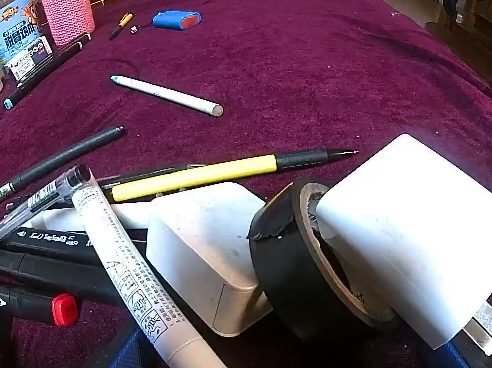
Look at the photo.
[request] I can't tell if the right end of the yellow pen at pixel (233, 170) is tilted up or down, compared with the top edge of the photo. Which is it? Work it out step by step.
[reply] Ends: right (357, 152); left (111, 194)
Result: Up.
